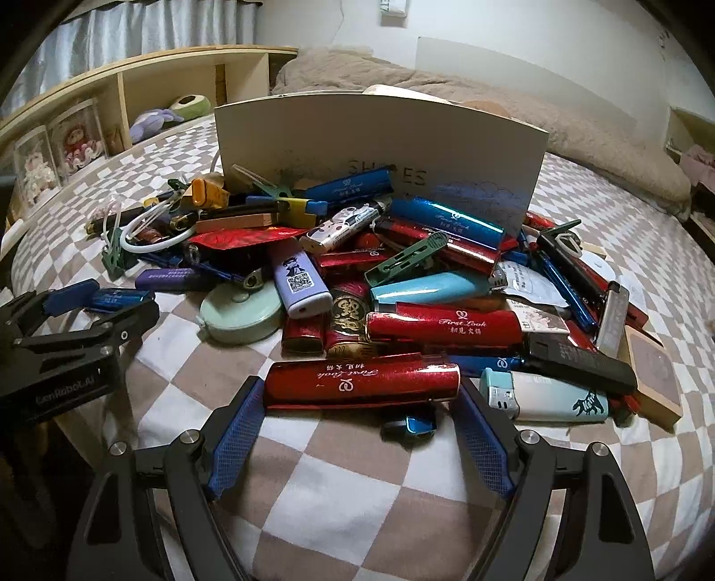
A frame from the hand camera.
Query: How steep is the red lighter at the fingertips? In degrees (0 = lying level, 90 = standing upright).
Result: 8°.
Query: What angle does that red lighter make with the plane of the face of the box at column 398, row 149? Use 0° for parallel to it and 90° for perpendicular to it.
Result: 18°.
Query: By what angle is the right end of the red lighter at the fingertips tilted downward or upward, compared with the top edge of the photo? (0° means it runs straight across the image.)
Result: Up by 4°.
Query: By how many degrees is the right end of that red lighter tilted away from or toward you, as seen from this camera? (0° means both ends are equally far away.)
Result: Toward by 6°.
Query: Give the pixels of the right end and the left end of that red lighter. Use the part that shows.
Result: column 459, row 373 and column 263, row 387
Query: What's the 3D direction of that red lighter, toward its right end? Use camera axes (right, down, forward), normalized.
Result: [0.99, -0.10, -0.08]
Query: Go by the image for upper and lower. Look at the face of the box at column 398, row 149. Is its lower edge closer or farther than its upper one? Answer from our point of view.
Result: Farther.
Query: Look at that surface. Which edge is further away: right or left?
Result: Left.
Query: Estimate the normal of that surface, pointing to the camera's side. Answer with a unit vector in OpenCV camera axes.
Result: [-0.31, 0.61, -0.73]
